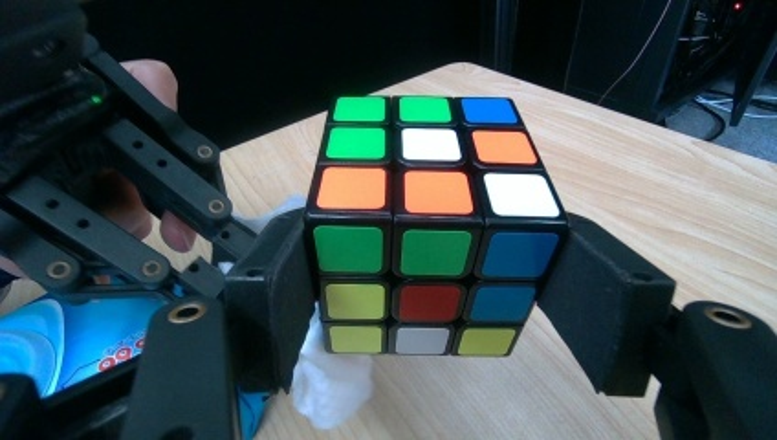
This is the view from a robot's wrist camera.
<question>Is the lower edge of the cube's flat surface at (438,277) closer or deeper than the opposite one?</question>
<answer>Deeper</answer>
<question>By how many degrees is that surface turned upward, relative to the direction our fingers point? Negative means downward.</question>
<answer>-23</answer>
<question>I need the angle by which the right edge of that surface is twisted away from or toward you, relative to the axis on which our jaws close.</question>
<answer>0°</answer>
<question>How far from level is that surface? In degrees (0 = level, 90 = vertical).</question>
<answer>90°</answer>
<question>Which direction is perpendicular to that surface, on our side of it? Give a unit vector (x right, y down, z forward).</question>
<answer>(0.00, 0.65, -0.76)</answer>
